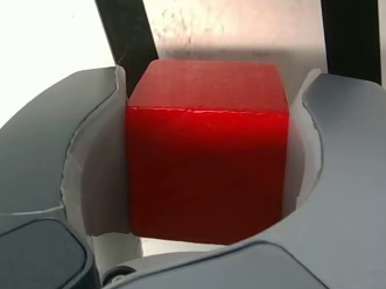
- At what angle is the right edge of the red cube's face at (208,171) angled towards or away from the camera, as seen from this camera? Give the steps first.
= Normal (right, down, forward): (-0.10, 0.40, -0.91)
Result: Towards the camera by 5 degrees.
